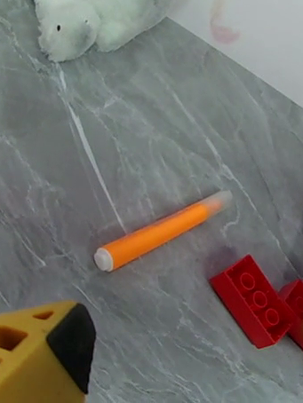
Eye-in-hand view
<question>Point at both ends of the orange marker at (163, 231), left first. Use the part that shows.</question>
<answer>(96, 264) and (232, 195)</answer>
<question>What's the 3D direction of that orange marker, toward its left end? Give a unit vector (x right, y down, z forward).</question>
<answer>x=-0.72, y=0.30, z=-0.63</answer>
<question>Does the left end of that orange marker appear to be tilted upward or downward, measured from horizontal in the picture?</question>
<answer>Down.</answer>
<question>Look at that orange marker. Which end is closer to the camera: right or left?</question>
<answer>Left.</answer>
